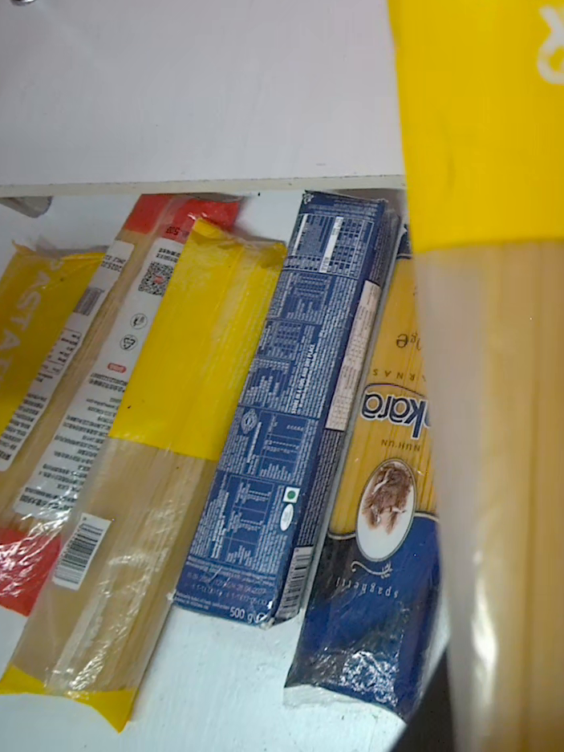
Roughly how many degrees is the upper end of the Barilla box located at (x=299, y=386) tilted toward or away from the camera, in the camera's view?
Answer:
away from the camera by 2°
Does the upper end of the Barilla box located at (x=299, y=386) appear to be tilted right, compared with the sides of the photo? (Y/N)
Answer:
Y
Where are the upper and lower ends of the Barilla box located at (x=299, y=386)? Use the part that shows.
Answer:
(x=356, y=193) and (x=230, y=623)
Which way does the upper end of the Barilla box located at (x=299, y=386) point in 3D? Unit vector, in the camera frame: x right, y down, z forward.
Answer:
x=0.25, y=-0.97, z=0.04
